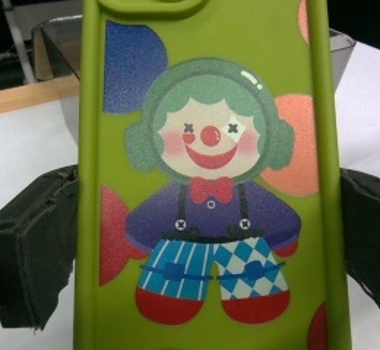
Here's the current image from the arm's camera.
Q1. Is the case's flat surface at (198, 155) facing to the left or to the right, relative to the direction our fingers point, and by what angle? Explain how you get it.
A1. Normal (right, down, forward): (0.02, -0.12, -0.99)
Fingers: (-0.04, -0.30, 0.95)
Result: 1° left

